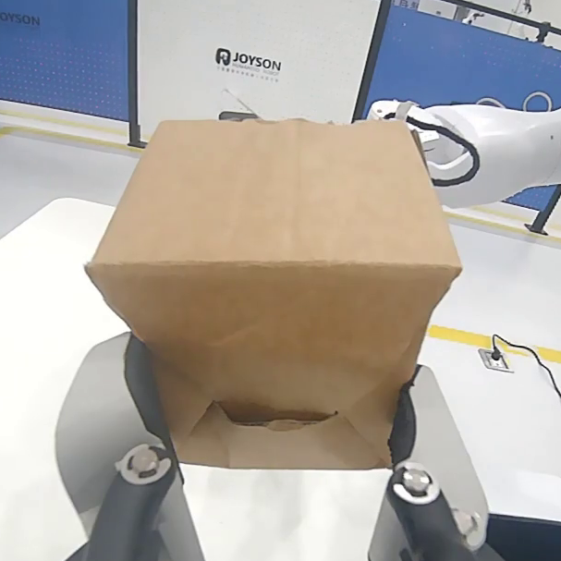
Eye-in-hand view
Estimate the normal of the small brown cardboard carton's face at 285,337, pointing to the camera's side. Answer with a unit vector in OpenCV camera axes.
(-0.05, 0.64, -0.77)
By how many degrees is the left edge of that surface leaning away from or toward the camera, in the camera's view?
away from the camera by 4°
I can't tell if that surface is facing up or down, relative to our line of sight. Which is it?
down
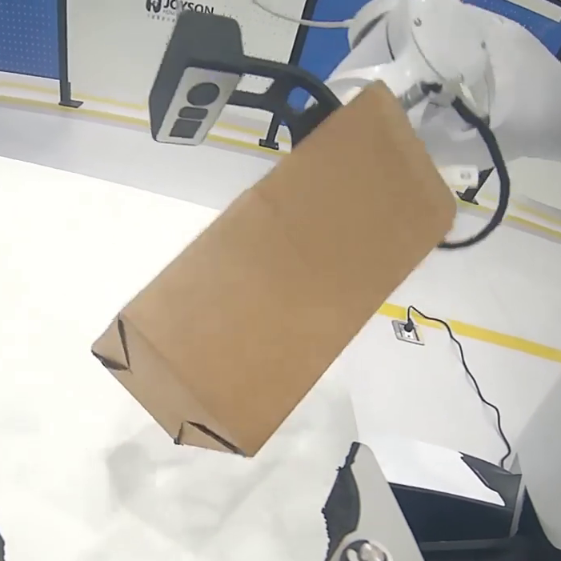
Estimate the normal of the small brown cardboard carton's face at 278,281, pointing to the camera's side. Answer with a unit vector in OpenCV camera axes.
(0.54, -0.23, -0.81)
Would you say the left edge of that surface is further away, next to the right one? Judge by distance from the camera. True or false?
false
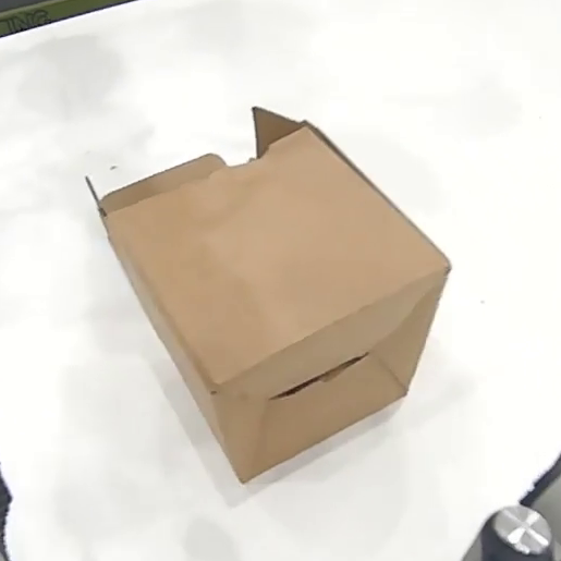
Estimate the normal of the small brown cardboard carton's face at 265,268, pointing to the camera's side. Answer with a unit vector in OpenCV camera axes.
(-0.07, -0.60, -0.80)
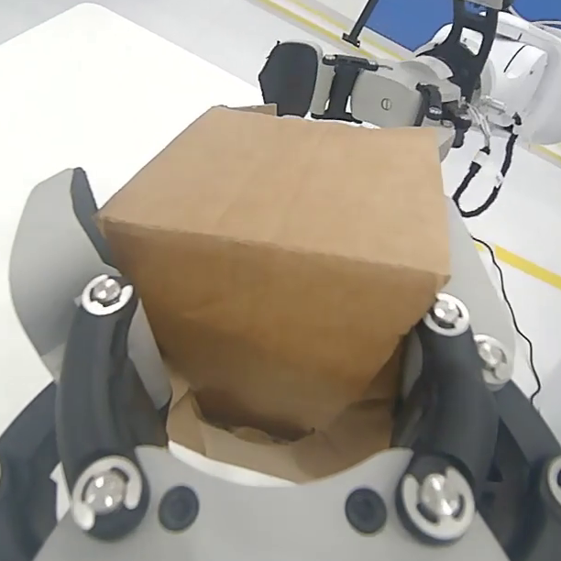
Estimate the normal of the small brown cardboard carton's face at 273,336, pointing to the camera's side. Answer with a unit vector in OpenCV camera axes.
(-0.18, 0.69, -0.70)
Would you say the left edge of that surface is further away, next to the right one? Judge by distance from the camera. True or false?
true
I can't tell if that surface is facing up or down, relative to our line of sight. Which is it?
down
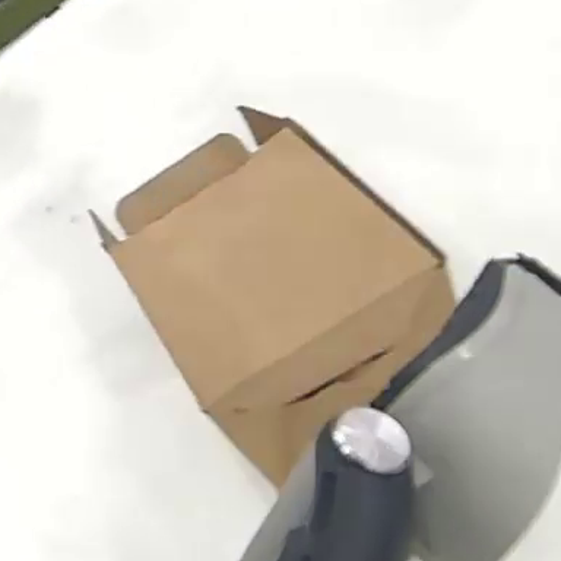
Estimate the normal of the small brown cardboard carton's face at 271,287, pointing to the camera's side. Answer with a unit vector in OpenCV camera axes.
(-0.26, -0.48, -0.84)
